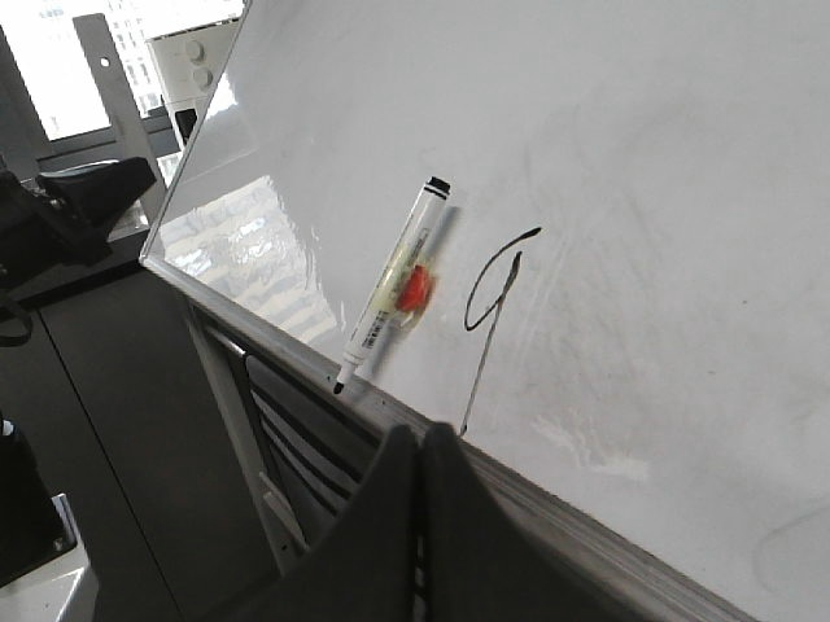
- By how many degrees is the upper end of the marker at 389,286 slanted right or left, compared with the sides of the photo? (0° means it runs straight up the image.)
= 26° right
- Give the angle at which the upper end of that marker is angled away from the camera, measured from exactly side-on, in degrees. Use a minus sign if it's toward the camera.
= -6
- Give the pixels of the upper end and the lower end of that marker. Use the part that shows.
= 440,179 and 337,394
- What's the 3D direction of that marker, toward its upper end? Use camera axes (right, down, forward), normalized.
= (0.44, -0.89, -0.12)
